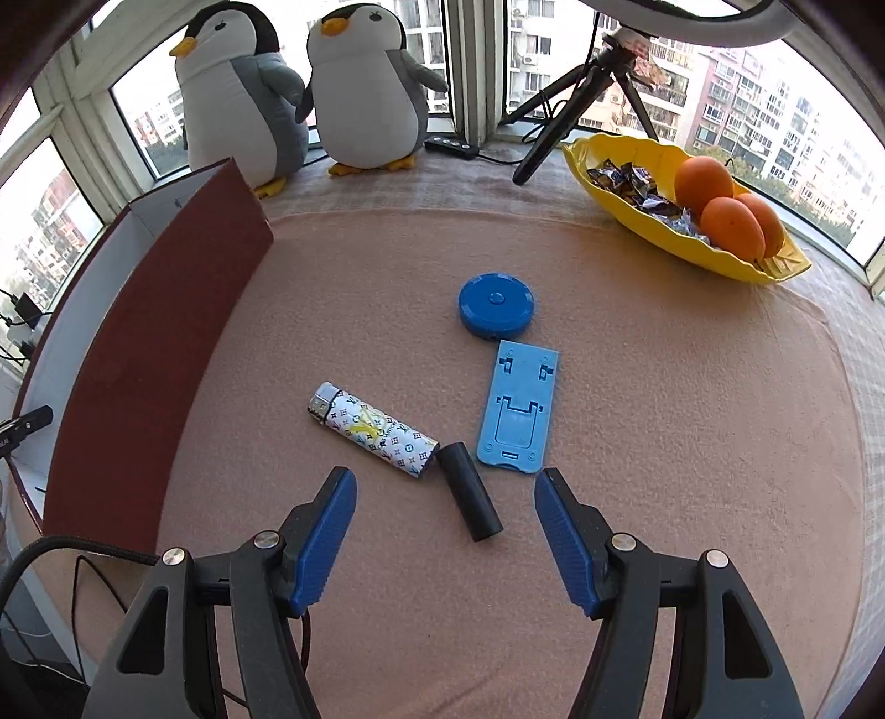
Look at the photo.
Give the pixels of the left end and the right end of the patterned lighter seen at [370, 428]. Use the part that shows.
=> [314, 393] and [428, 462]
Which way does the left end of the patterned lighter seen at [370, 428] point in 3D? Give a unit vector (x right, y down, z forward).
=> (-0.86, -0.41, 0.31)
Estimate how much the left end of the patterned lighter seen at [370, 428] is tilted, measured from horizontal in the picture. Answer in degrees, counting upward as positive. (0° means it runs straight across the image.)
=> 31
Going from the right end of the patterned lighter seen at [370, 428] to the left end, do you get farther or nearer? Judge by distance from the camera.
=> farther
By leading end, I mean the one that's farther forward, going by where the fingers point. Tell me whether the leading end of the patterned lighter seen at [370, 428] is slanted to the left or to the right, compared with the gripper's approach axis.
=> to the left
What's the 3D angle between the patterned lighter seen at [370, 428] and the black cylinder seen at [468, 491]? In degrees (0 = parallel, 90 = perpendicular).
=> 36°
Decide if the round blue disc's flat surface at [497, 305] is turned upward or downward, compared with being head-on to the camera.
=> upward
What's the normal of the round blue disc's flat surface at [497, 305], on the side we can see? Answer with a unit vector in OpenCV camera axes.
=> (-0.07, -0.46, -0.88)
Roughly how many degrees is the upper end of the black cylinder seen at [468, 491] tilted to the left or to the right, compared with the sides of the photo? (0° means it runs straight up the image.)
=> 25° to the left
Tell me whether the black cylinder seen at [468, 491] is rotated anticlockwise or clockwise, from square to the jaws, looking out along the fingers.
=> anticlockwise
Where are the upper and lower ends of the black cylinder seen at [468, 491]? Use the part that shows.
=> [447, 445] and [489, 536]
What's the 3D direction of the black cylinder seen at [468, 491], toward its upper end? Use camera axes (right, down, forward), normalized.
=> (-0.40, -0.79, 0.47)
